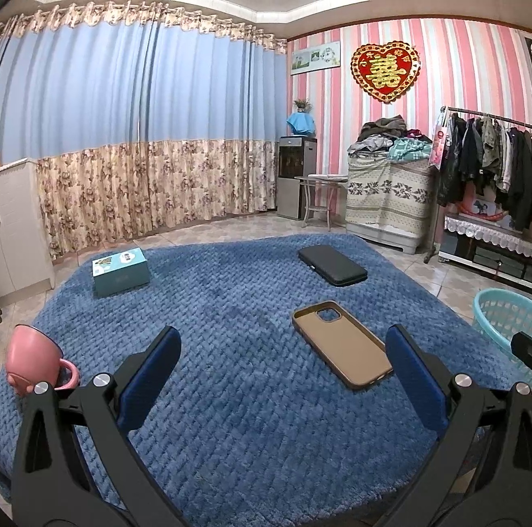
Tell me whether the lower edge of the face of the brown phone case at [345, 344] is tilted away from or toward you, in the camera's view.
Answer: toward
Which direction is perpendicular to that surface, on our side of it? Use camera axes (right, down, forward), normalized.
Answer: [-0.01, -0.91, -0.42]
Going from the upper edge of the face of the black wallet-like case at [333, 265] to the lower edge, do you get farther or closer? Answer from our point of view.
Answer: closer
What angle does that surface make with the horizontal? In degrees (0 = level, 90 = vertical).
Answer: 4 degrees
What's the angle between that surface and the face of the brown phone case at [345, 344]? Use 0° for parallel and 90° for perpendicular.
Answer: 3 degrees
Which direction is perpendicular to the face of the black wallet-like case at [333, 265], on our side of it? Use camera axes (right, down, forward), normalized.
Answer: [-0.04, -0.88, -0.47]
